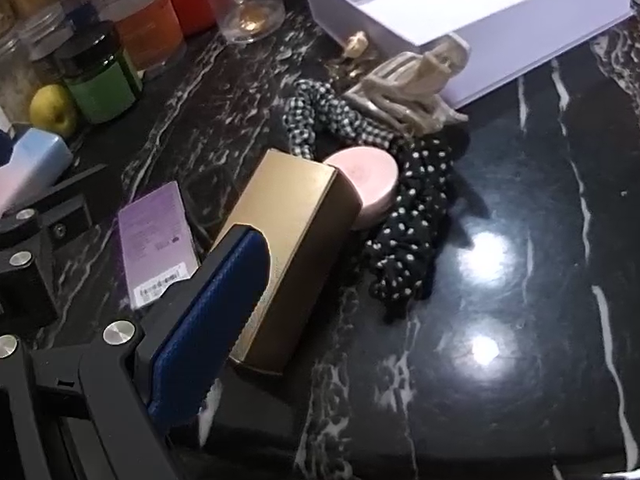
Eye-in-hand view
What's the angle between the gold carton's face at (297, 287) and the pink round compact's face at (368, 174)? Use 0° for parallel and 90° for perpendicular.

89 degrees

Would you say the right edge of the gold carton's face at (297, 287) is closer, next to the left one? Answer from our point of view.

Nope

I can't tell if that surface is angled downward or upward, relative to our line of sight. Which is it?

Downward

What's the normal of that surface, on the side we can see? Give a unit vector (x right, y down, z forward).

(0.79, 0.28, -0.55)

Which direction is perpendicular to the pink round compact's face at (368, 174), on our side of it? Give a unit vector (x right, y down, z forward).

(-0.29, -0.60, -0.75)

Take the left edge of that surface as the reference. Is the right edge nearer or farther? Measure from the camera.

Nearer

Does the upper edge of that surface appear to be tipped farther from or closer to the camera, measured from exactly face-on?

Farther from the camera

